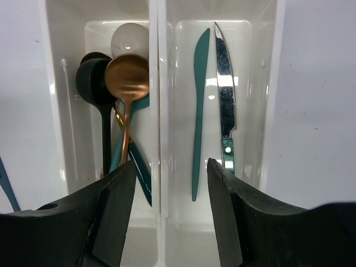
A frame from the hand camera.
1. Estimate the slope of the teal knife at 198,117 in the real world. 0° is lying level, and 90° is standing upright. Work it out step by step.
Ends: upper 202,28; lower 194,201
Axis, lower to upper (right, down, forward): x=0.03, y=-0.98, z=-0.19
Up: x=-0.05, y=0.21, z=-0.98
Result: 1°.
